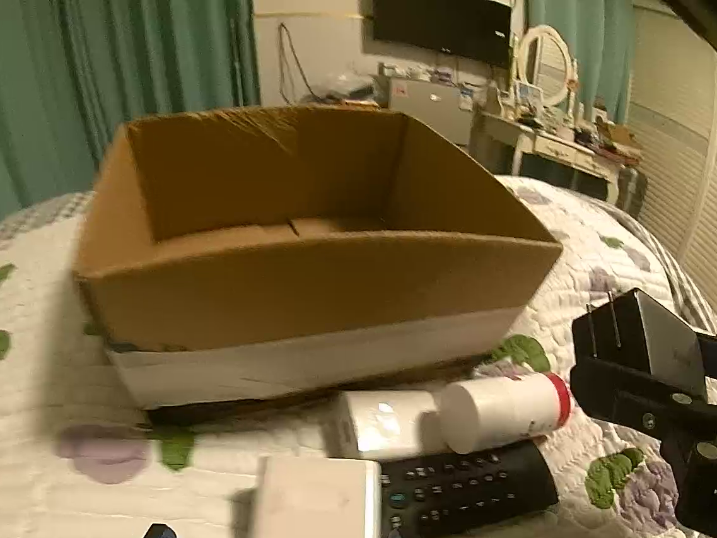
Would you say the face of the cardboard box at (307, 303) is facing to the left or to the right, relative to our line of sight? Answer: to the right
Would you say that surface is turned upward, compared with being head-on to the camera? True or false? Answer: false
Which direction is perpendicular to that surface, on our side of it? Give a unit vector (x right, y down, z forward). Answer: [0.37, 0.57, -0.73]
